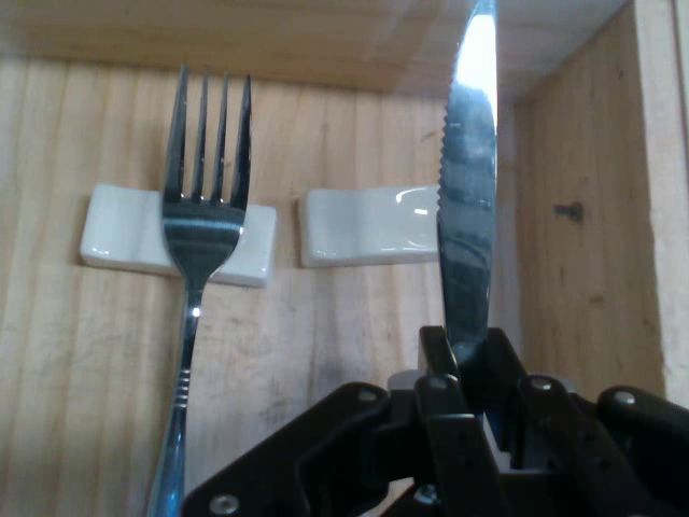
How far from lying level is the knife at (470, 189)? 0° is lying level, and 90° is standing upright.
23 deg.
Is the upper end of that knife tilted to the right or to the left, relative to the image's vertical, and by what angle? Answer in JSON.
{"direction": "right", "degrees": 2}
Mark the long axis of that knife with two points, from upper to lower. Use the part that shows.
(478, 0) and (463, 366)
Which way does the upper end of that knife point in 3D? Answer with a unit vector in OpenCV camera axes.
[0.01, -0.98, -0.18]
